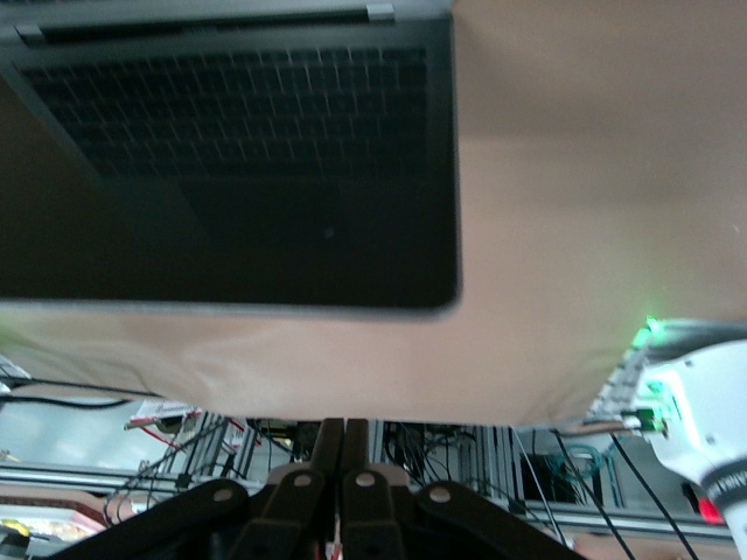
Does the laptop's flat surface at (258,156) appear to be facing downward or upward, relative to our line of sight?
Upward.

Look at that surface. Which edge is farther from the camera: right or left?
The left edge.

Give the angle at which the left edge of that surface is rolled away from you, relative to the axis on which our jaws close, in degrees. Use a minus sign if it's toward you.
5

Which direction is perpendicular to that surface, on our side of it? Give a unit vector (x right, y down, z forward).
x=-0.10, y=-0.63, z=-0.77

